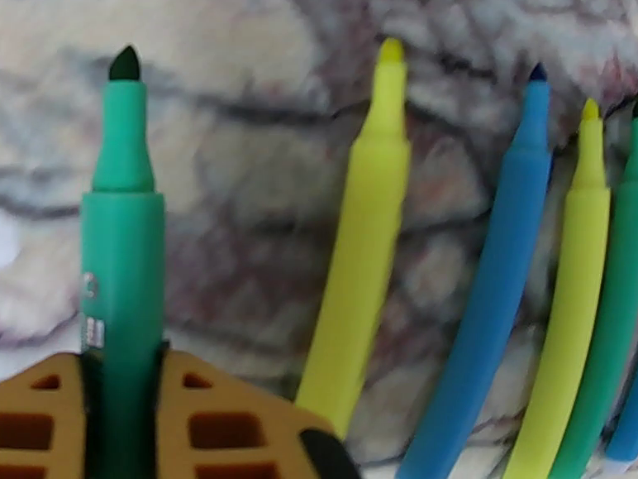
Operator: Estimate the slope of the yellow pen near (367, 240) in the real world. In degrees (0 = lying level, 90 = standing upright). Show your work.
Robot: Ends: upper (396, 38); lower (311, 432)
Axis, lower to upper (right, down, forward): x=0.19, y=-0.98, z=0.02
Up: x=0.17, y=0.04, z=-0.98
Result: 1 degree
